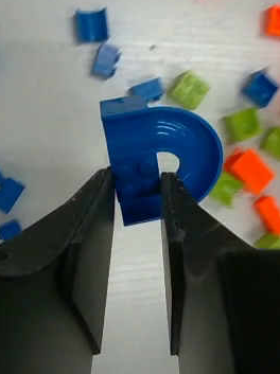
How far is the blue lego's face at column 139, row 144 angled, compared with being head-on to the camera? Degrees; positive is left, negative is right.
-7
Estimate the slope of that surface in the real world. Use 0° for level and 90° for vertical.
15°
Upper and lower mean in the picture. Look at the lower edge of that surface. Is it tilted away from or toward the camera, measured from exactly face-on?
Away
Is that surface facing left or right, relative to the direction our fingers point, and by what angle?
12° right
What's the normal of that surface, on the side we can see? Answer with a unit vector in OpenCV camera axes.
(0.12, 0.35, -0.93)
